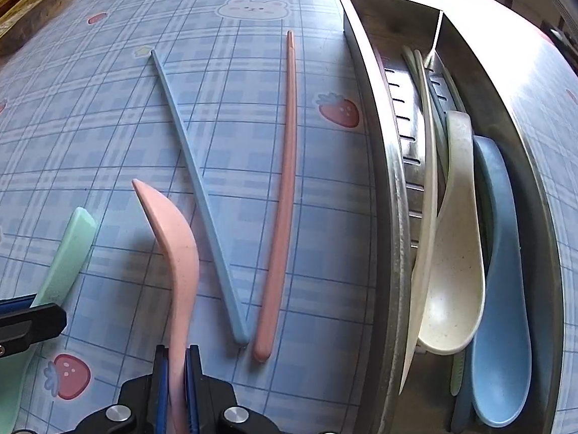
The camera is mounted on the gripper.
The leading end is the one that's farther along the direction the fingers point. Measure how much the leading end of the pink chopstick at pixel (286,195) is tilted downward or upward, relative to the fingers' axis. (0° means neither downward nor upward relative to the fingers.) Upward by 62 degrees.
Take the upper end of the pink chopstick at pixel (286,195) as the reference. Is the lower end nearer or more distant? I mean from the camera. Nearer.
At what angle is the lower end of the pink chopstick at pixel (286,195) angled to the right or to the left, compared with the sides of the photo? To the left by 5 degrees.
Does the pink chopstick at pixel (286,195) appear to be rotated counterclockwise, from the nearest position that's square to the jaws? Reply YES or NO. NO
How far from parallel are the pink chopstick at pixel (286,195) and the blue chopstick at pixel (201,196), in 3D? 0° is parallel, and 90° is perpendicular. 26 degrees.
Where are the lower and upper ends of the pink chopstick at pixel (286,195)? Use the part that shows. (260,361) and (290,30)
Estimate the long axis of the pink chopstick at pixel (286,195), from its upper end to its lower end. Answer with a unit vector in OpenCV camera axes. [-0.11, 0.89, -0.45]
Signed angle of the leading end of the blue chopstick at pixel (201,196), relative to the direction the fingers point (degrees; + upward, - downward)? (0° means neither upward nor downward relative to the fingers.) 55
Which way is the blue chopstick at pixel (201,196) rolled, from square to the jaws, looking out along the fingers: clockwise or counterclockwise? Counterclockwise.
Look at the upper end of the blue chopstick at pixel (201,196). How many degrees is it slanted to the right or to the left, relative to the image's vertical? To the left by 17 degrees.
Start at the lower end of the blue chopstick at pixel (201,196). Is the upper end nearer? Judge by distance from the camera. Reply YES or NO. NO
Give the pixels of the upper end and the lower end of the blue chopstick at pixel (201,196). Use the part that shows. (152,50) and (241,346)
